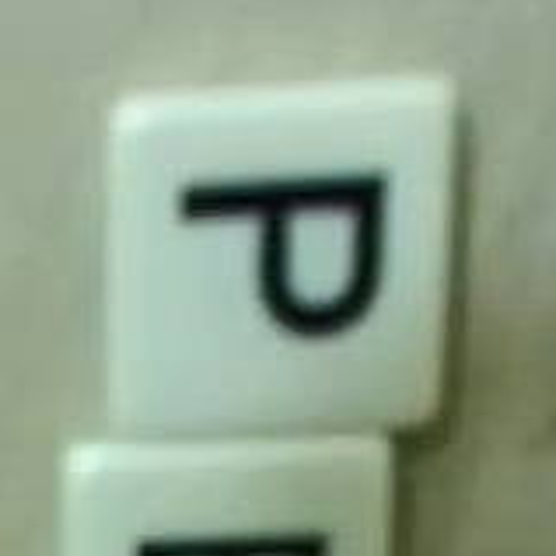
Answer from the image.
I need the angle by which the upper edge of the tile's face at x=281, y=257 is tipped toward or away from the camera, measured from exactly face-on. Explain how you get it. Normal (right, down, forward): [0.07, 0.07, -1.00]
Result: 3° toward
